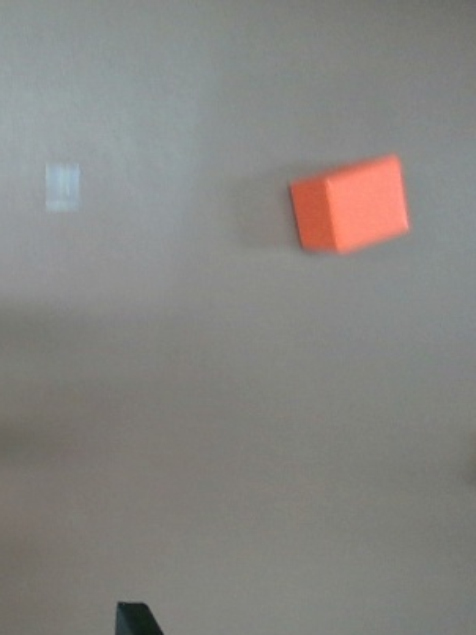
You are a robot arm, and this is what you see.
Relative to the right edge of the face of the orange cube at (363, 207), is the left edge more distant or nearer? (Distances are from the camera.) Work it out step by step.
Normal (right, down, forward): [0.42, 0.20, -0.88]
Result: nearer

